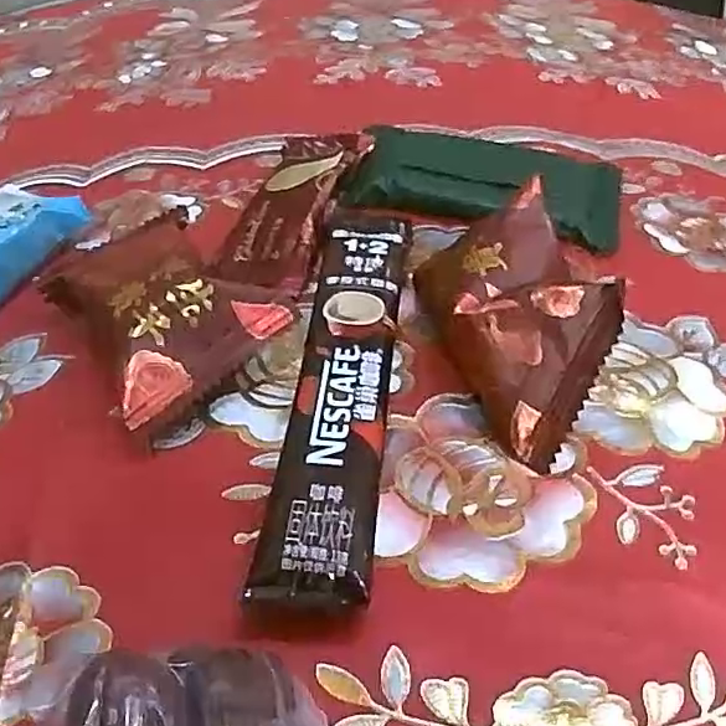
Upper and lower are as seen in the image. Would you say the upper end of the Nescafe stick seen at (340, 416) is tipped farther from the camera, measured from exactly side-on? Yes
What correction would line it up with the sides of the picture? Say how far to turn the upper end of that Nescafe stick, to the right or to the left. Turn it to the left by 9 degrees
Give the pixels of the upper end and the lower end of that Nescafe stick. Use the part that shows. (370, 210) and (306, 624)
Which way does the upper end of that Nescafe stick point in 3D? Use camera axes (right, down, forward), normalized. x=0.10, y=-0.69, z=0.71
